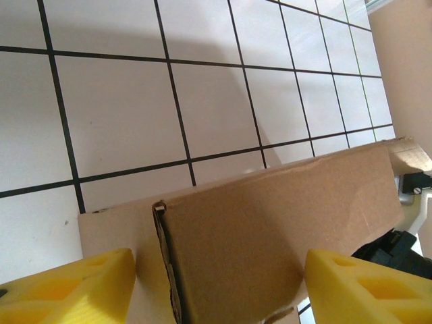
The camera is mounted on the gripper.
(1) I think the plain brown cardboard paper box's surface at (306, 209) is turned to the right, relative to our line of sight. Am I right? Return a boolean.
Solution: true
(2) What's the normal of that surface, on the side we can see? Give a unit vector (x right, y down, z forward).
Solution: x=0.57, y=-0.18, z=-0.80
